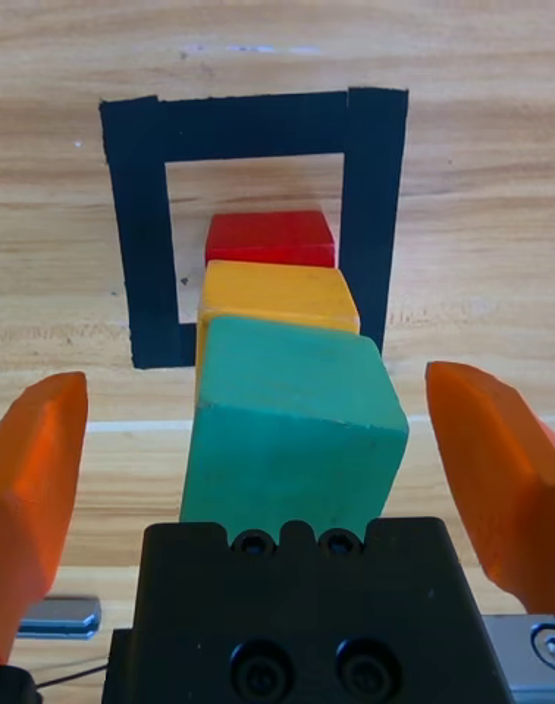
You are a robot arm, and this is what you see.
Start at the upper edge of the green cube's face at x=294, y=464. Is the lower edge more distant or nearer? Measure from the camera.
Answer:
More distant
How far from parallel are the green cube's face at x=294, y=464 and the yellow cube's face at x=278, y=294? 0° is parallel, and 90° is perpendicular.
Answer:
84°
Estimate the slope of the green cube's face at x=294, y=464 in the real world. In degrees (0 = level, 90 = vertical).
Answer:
7°
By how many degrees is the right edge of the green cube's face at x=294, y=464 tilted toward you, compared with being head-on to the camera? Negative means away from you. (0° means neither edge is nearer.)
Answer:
-6
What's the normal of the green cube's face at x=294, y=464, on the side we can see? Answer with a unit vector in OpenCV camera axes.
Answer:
x=0.07, y=0.35, z=-0.93
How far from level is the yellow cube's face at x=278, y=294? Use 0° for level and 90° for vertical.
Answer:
89°
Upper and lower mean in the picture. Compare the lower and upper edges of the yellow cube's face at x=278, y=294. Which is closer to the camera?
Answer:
The lower edge
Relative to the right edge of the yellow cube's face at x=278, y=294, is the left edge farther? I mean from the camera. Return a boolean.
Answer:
False
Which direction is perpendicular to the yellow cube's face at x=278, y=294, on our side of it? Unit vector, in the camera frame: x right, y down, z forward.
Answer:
x=0.14, y=-0.88, z=-0.44
